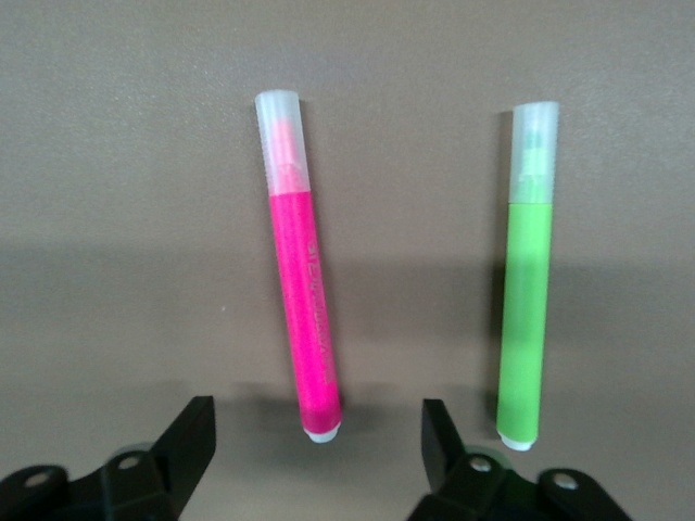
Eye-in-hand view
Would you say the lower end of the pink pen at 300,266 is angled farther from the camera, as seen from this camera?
yes
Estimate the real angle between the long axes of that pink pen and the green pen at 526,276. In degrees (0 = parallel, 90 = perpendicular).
7°
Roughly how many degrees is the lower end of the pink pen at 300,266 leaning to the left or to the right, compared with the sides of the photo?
8° to the right
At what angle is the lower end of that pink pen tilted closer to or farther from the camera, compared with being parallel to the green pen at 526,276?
0°
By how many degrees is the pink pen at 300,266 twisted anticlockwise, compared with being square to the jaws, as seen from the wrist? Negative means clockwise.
6
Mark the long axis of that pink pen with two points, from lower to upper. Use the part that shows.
325,442 and 275,90
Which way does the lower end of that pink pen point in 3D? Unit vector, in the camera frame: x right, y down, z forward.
[0.12, 0.98, 0.15]
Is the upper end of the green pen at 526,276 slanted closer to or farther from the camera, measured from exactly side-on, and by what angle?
10° closer to the camera
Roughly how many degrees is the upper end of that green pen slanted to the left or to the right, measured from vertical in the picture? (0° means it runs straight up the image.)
3° to the right
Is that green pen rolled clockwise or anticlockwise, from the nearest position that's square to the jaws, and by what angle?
1° clockwise
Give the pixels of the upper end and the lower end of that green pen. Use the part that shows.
536,102 and 515,449
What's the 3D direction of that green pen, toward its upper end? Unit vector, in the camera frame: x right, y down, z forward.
[0.00, -0.99, -0.13]
